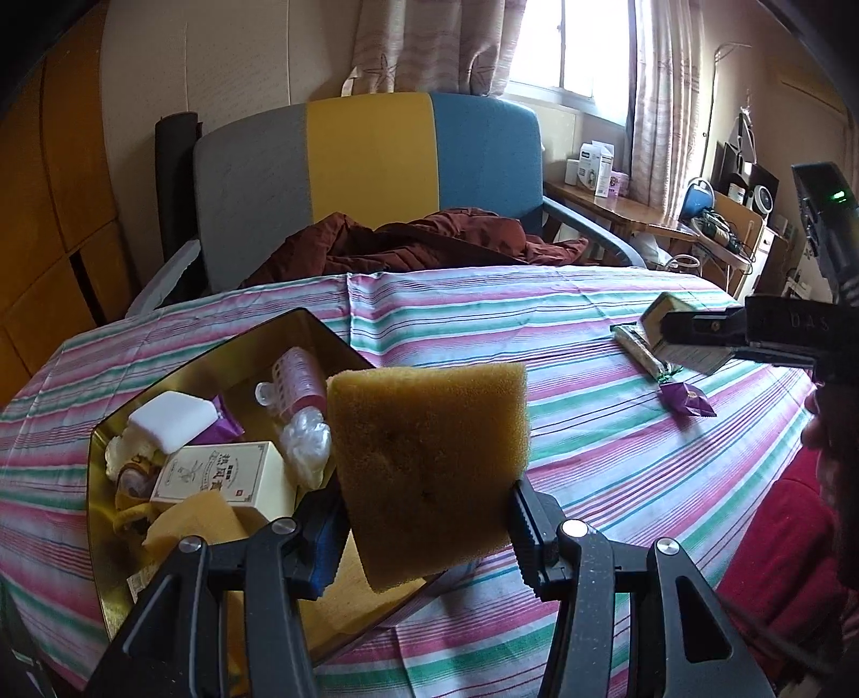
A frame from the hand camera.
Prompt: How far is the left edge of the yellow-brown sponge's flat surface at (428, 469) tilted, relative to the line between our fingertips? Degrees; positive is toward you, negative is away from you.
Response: 13

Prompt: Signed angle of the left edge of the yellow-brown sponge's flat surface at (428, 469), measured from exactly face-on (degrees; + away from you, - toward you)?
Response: -14

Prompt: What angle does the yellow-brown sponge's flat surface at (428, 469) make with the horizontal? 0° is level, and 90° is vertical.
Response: 50°

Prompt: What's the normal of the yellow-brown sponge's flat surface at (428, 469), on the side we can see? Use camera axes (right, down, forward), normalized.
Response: x=0.24, y=-0.05, z=-0.97

